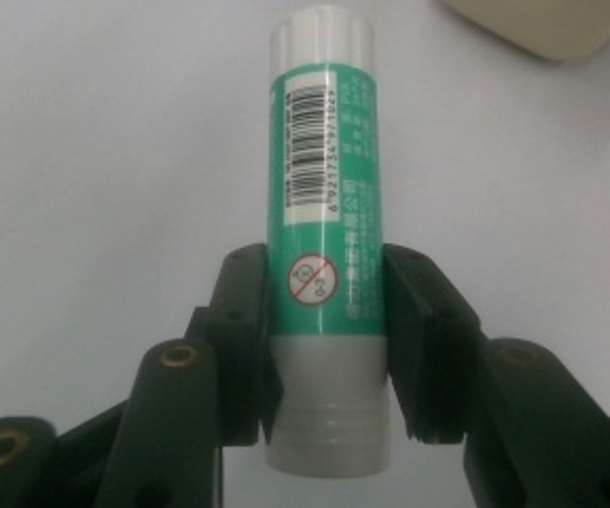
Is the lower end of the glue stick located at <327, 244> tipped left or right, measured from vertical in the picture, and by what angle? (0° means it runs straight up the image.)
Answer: 1 deg right.
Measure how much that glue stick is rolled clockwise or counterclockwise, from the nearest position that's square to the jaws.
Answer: 0 deg.
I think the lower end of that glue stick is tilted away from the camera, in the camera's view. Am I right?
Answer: Nope.
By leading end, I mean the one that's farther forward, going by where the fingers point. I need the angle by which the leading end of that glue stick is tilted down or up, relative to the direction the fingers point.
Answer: 59 deg up.
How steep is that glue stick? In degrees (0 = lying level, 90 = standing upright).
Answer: 5 deg.
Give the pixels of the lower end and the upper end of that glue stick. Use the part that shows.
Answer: <332, 477> and <321, 6>
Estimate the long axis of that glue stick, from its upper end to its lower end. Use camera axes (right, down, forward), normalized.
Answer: [0.01, 0.97, -0.24]
